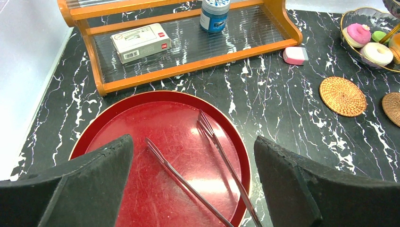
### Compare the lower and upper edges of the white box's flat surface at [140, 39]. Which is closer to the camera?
Lower

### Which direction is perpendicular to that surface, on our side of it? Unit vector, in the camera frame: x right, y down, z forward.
x=0.14, y=-0.42, z=-0.90

